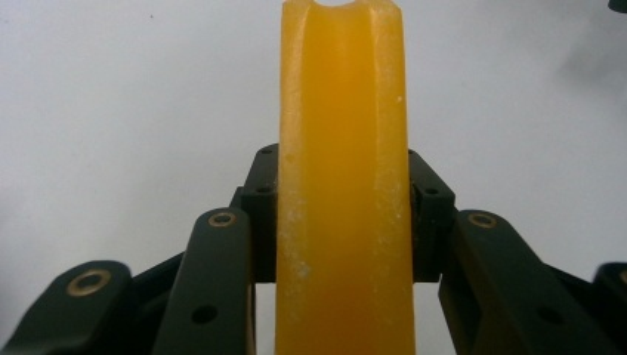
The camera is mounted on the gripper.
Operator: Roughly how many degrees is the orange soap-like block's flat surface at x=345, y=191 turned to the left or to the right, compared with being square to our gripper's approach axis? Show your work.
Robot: Normal (right, down, forward): (0.01, -0.20, -0.98)
Fingers: (0.00, -0.30, 0.95)
Result: 1° to the right
